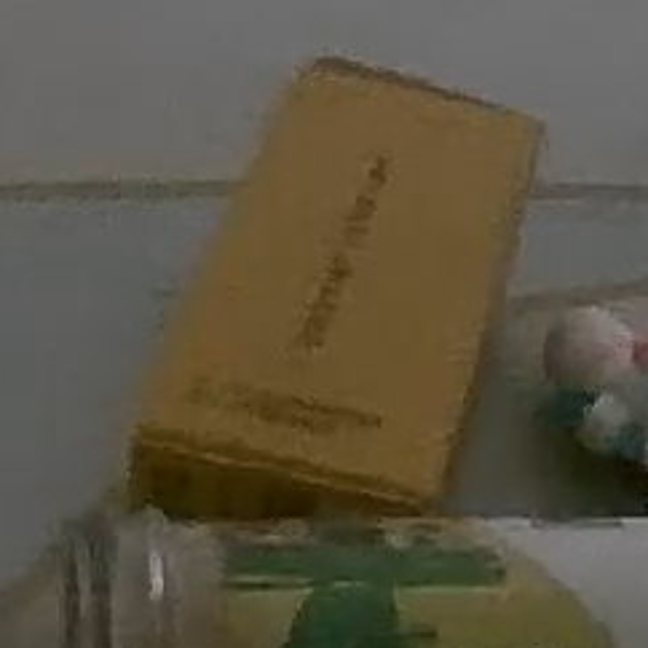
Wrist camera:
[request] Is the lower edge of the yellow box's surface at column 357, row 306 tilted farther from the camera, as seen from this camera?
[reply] no
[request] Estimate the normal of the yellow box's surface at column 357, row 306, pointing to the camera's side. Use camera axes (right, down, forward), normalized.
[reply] [0.11, -0.76, -0.64]
